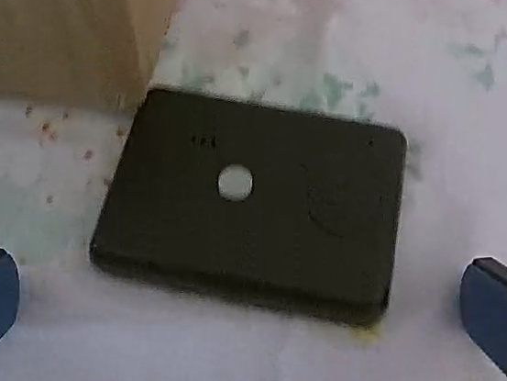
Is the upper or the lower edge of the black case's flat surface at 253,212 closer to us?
the lower edge

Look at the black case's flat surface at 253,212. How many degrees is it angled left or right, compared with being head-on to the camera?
3 degrees right

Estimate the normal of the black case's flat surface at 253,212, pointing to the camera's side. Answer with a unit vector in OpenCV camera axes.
(0.05, -0.49, -0.87)

